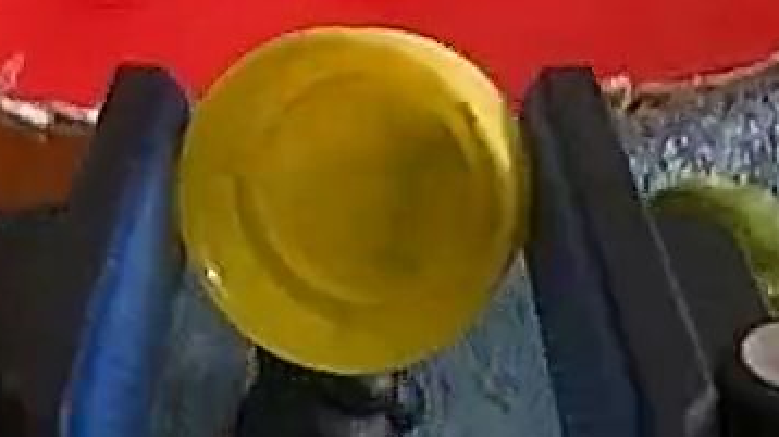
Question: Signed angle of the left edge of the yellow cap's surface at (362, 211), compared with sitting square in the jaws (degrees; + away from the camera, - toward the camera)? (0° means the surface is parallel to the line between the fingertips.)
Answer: 6

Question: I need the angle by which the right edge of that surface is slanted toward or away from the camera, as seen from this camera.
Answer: toward by 6 degrees

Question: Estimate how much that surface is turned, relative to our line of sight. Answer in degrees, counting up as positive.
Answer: -17

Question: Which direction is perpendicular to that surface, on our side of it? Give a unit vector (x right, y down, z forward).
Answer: x=-0.07, y=0.30, z=-0.95

